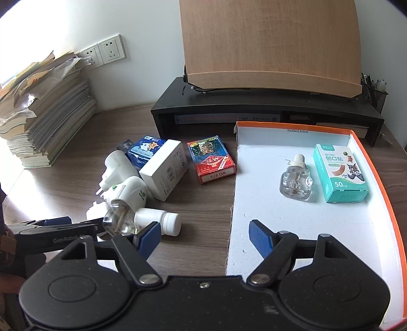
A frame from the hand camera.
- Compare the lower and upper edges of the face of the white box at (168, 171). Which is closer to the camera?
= The upper edge.
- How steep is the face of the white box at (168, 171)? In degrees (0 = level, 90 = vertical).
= 88°.
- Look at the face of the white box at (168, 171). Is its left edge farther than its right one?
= No.
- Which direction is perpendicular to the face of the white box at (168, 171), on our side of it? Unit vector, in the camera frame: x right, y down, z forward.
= x=0.87, y=0.21, z=-0.44
